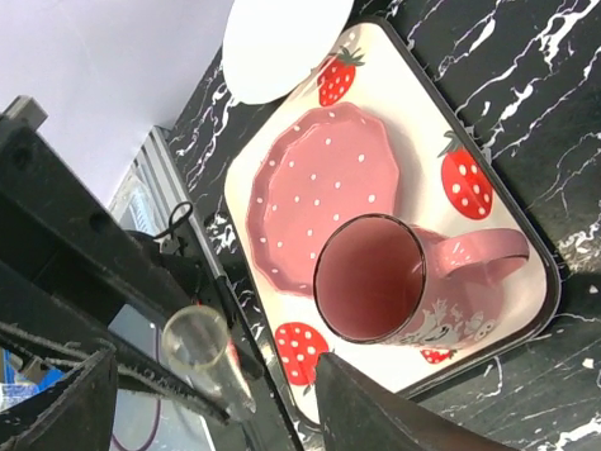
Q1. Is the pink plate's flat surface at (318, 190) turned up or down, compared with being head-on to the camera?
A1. Up

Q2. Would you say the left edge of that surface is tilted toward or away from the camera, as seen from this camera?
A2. Away

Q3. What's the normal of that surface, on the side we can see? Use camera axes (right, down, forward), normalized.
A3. (-0.68, -0.18, -0.71)

